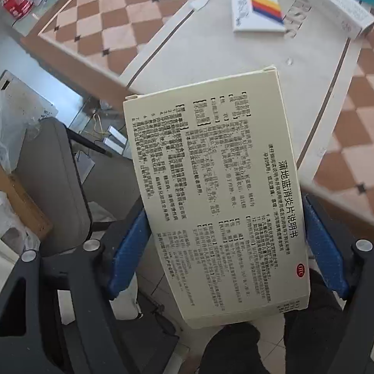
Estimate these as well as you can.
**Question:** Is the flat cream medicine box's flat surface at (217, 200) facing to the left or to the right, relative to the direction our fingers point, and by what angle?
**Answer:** 0 degrees

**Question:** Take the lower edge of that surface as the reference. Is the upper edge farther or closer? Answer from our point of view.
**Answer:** closer

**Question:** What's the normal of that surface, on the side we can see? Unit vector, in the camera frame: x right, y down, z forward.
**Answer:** x=-0.15, y=0.22, z=-0.96

